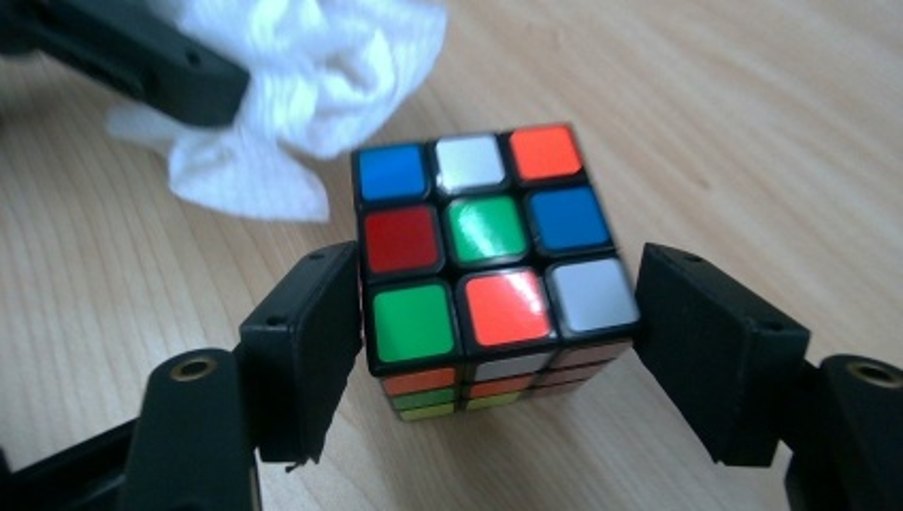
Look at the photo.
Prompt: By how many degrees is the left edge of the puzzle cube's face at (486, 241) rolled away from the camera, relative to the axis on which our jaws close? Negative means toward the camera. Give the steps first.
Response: Normal (right, down, forward): x=0.00, y=-0.43, z=-0.90
Line between the fingertips: x=1.00, y=0.01, z=0.01
Result: 1

